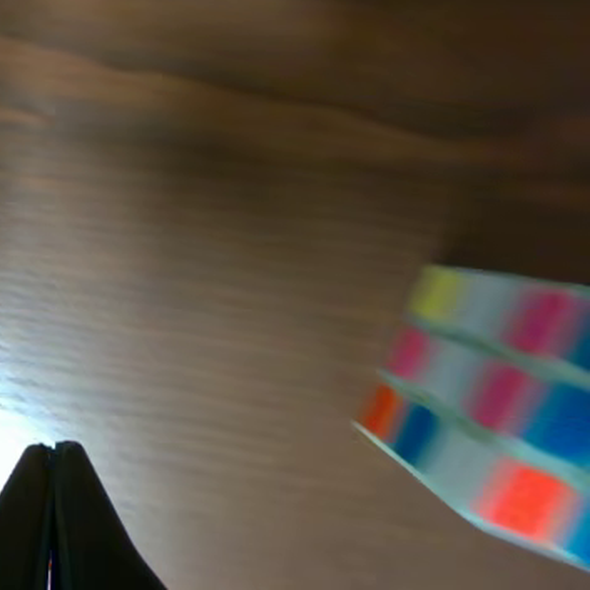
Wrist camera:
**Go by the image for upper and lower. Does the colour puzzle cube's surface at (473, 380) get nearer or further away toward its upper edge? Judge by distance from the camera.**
Further away

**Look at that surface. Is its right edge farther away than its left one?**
Nope

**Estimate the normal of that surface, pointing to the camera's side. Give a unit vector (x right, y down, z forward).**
x=-0.87, y=-0.35, z=-0.35

